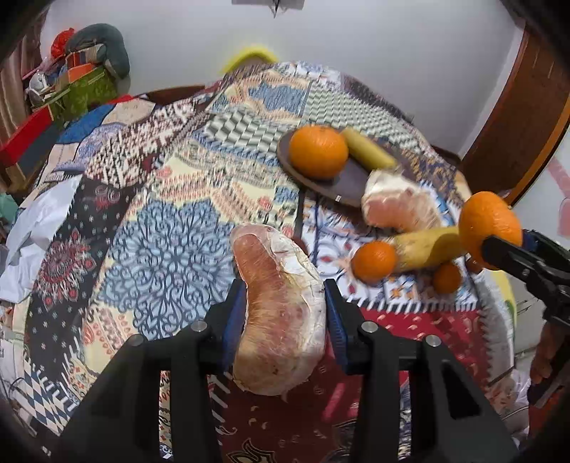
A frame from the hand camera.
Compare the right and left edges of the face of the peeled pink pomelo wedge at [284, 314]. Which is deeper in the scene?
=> left
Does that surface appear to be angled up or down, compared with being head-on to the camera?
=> up
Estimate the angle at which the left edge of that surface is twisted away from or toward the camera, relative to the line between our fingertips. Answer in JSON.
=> {"direction": "away", "degrees": 21}
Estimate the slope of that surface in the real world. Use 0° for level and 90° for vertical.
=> 30°
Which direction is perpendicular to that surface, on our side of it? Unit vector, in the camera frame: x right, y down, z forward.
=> x=-0.34, y=-0.47, z=-0.81
